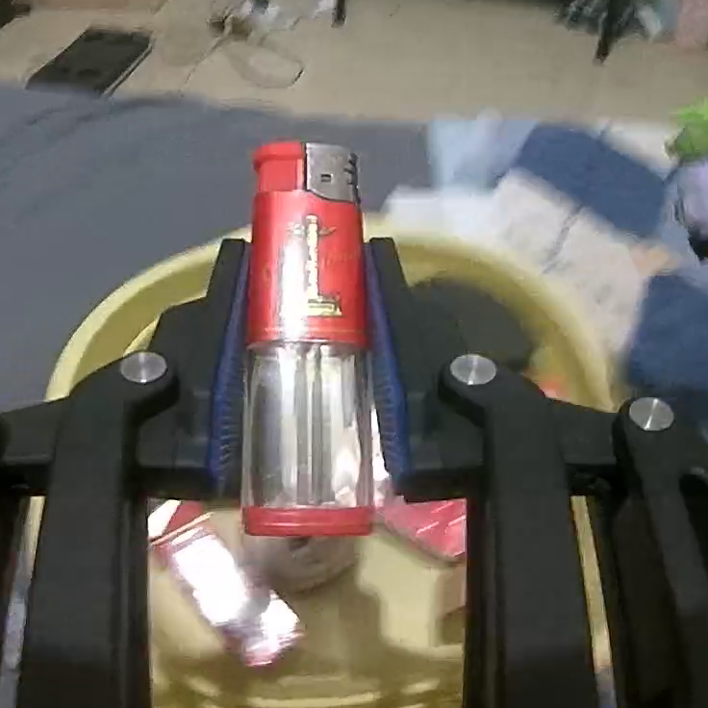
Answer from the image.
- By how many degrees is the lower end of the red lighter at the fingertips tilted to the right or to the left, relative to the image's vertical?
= 1° right
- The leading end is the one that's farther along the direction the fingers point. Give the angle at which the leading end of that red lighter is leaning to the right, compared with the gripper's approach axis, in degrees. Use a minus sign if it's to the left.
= -1
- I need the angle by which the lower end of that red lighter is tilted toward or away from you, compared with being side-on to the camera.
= 18° toward
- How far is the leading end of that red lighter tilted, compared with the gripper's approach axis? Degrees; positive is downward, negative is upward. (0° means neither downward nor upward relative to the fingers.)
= -36
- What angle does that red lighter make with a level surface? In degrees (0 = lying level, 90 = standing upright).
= 17°
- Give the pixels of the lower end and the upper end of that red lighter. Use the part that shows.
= (x=310, y=536) and (x=304, y=143)
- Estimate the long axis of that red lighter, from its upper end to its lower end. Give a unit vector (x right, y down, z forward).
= x=0.05, y=0.96, z=-0.26
